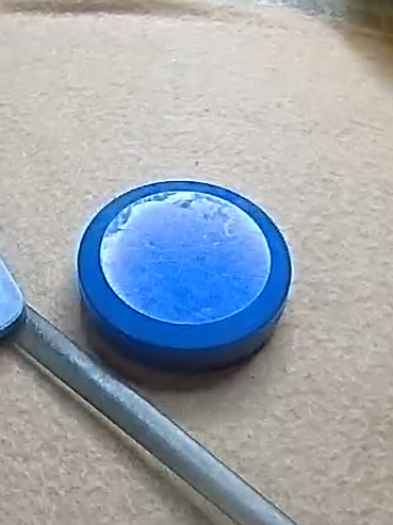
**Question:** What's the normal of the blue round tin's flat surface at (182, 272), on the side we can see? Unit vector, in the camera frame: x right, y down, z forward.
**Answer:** x=0.06, y=-0.57, z=-0.82

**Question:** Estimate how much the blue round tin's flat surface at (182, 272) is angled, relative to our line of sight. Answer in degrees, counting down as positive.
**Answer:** -34

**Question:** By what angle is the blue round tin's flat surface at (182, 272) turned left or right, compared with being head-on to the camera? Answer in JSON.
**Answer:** {"direction": "right", "degrees": 3}

